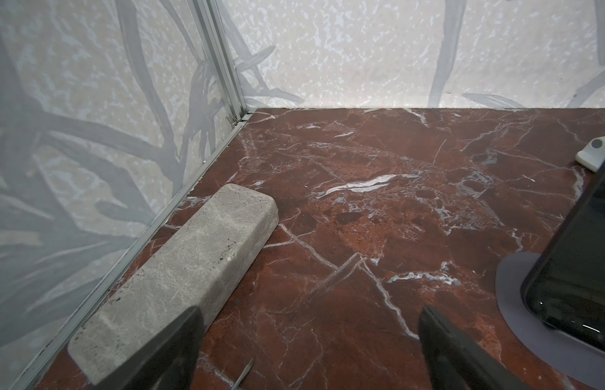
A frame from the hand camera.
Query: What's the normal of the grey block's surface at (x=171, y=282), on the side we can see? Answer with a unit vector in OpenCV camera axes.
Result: (-0.11, -0.70, -0.71)
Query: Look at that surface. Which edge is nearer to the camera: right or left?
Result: right
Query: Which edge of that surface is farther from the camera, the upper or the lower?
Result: upper
